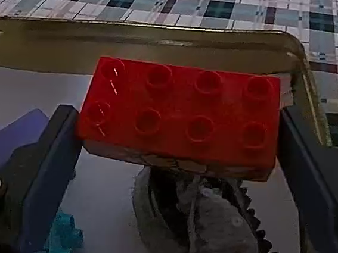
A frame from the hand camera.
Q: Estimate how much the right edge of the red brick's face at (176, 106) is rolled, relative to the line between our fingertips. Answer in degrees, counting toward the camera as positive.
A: 4
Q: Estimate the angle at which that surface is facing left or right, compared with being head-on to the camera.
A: 4 deg left.
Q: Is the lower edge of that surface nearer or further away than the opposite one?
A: Nearer.
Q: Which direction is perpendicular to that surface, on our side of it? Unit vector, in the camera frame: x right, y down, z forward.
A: [-0.08, -0.35, -0.93]
